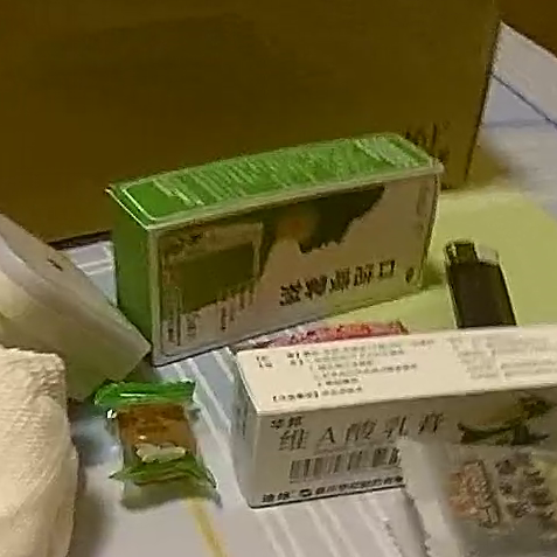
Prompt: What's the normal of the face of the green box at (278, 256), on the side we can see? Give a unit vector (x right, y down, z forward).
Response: (0.51, 0.50, -0.70)

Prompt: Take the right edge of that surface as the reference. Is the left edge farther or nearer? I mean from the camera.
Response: Nearer

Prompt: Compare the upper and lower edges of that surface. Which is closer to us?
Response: Upper

